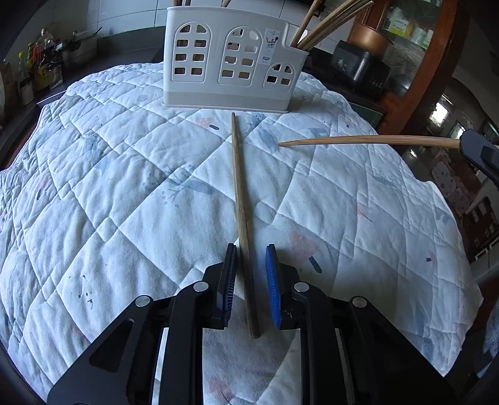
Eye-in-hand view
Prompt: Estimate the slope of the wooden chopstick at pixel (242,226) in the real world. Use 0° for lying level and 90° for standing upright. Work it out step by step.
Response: Ends: upper (233,112); lower (254,338)
Axis, lower to upper (right, down, forward): x=-0.10, y=-0.81, z=0.58
Up: x=0.20, y=-0.59, z=-0.78
Result: 0 deg

